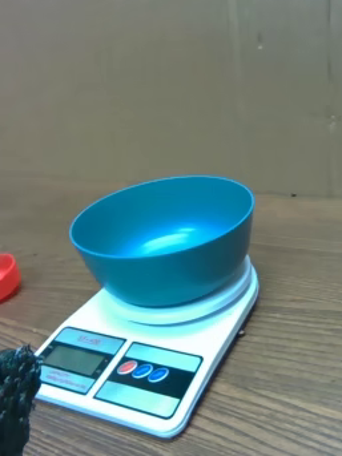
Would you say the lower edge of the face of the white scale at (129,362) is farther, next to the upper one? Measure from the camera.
no
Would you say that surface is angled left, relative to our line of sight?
yes
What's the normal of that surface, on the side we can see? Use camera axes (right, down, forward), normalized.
(-0.23, -0.83, -0.51)
